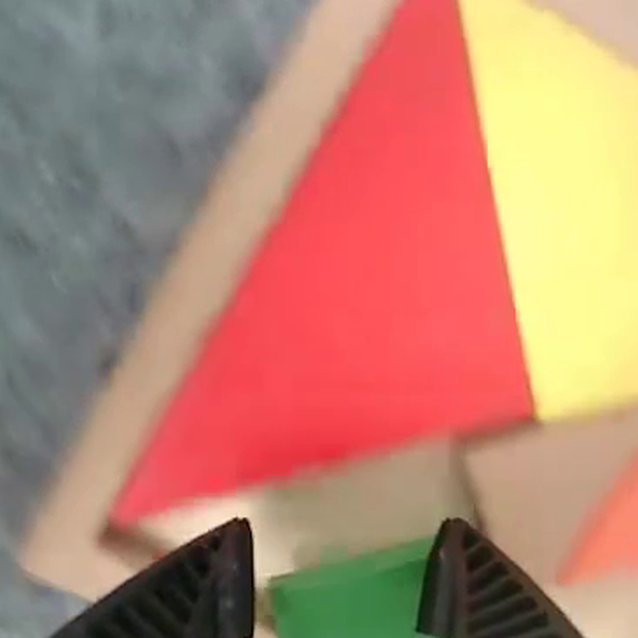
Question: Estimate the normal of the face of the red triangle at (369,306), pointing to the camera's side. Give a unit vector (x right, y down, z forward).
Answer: (0.03, 0.14, -0.99)

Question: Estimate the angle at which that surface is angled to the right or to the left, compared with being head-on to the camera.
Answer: 5 deg to the right

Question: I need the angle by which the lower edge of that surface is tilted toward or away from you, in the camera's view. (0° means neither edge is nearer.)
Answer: 7 deg away from me

